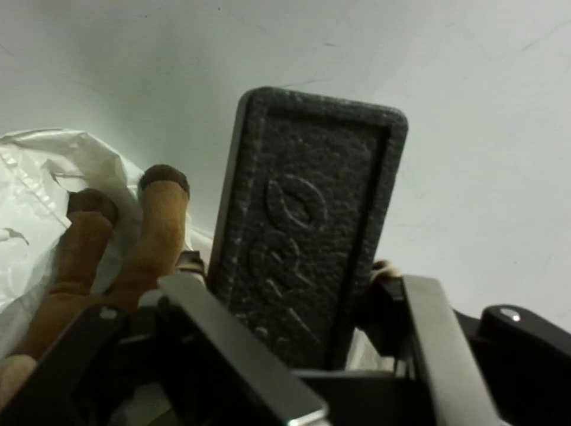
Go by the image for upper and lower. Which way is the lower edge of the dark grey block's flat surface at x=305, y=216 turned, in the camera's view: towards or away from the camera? Away from the camera.
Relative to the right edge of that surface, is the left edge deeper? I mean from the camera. No.
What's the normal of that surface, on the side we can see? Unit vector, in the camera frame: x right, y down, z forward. [0.25, 0.17, -0.95]
